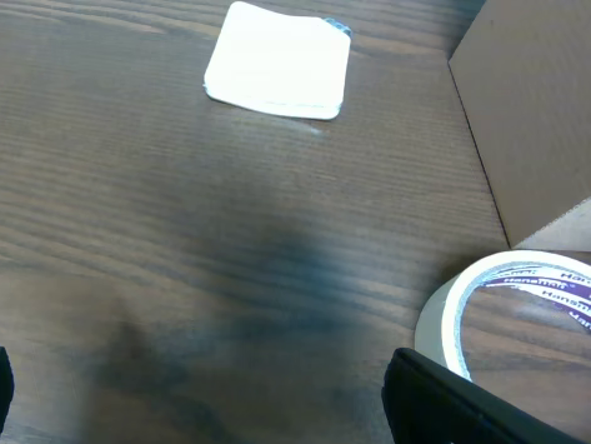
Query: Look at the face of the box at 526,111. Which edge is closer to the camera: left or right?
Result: The right edge.
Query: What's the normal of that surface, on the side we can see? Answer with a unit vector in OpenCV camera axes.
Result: (-0.99, -0.03, -0.15)
